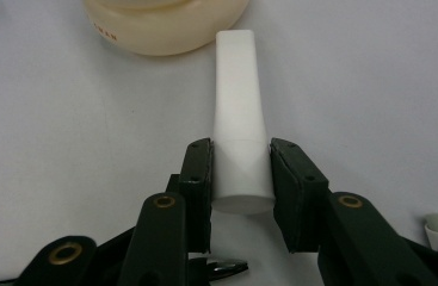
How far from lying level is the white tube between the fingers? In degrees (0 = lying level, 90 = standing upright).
6°
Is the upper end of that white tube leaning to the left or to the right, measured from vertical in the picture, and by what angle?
left by 3°
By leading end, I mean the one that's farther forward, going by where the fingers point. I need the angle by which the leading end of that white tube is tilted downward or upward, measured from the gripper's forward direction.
up by 43°
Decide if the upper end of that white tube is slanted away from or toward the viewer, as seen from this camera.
away
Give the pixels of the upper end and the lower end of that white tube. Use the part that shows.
(234, 30) and (243, 214)
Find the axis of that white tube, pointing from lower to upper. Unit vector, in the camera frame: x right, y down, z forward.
(0.00, -0.88, 0.48)
